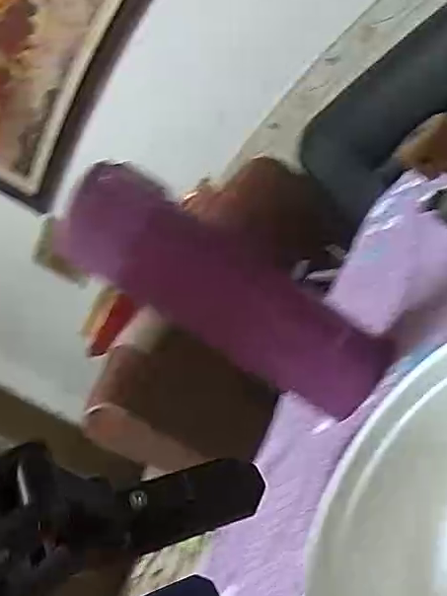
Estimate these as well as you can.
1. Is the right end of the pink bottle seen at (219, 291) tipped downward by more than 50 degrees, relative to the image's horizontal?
no
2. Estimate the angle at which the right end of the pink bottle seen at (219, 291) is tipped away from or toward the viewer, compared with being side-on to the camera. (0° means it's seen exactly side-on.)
5 degrees away from the viewer
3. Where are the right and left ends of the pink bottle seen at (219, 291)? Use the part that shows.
(368, 396) and (71, 194)
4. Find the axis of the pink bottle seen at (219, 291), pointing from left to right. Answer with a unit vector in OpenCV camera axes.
x=0.81, y=0.58, z=0.09
